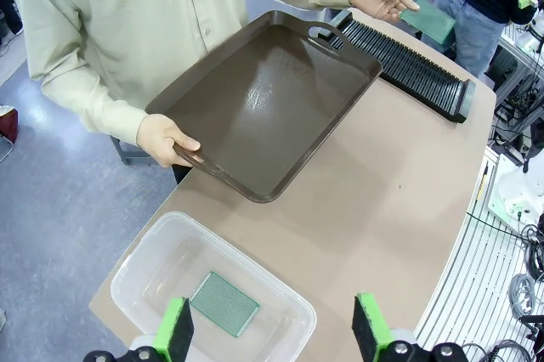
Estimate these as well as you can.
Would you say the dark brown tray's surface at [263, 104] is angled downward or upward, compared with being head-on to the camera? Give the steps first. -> Normal (right, down, forward): x=-0.01, y=-0.39, z=-0.92
Result: Up.
